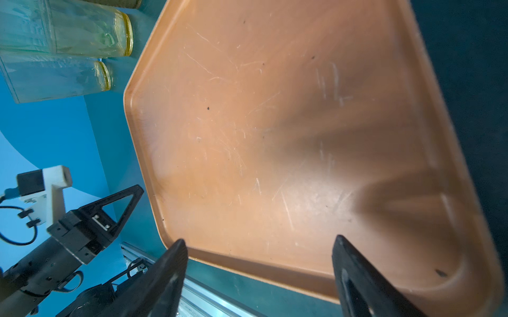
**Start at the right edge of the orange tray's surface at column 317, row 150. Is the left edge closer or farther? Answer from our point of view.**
Farther

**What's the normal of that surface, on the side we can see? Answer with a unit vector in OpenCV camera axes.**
[-0.64, 0.23, -0.74]

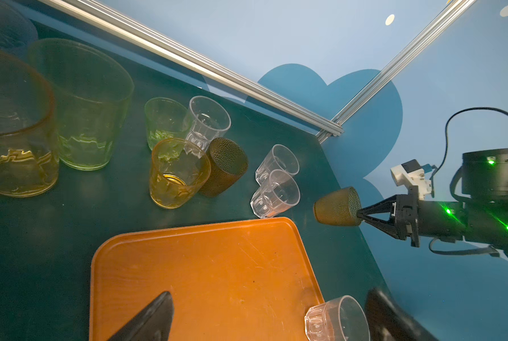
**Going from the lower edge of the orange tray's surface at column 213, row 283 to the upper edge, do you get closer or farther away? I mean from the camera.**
Farther away

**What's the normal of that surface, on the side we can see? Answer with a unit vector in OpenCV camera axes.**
[0.53, -0.55, -0.65]

